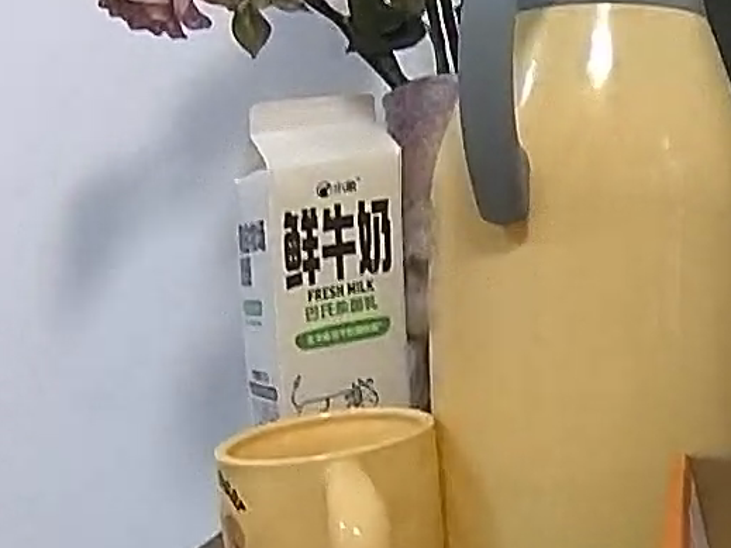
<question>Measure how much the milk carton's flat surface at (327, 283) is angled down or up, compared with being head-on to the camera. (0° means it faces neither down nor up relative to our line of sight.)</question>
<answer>0 deg</answer>
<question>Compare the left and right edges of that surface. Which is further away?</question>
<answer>The right edge</answer>
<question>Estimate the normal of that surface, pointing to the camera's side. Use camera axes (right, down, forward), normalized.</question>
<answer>x=0.33, y=-0.01, z=-0.94</answer>
